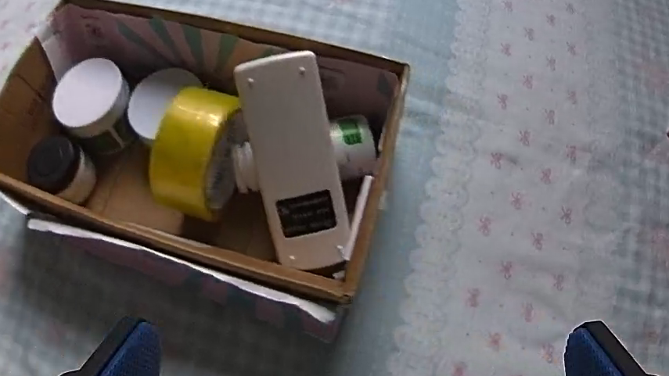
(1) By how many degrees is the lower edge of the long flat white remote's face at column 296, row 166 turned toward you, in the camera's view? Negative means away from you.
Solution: -12
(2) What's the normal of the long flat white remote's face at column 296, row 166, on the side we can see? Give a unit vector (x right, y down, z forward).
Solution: (0.08, 0.24, -0.97)
